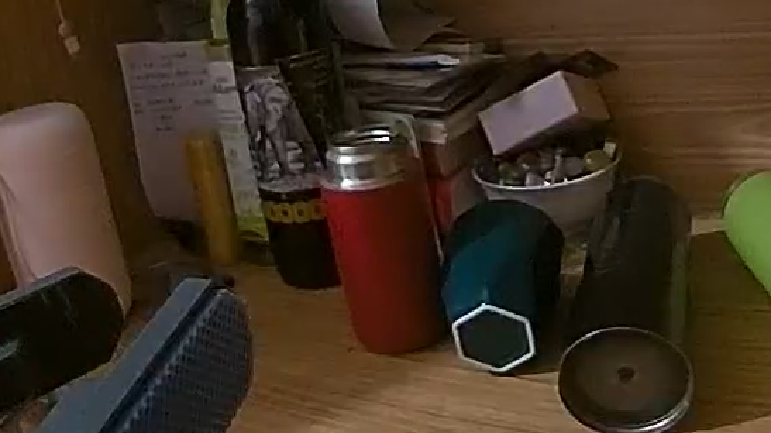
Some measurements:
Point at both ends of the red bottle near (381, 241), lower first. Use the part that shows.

(406, 353) and (360, 129)

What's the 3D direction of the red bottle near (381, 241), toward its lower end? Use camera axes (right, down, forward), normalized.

[0.18, 0.93, 0.31]

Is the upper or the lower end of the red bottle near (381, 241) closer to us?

The upper end.

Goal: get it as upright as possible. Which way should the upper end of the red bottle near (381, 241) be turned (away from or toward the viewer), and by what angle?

Turn it 3 degrees toward the viewer.

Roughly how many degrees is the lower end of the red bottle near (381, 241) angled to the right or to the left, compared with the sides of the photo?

12 degrees to the right.

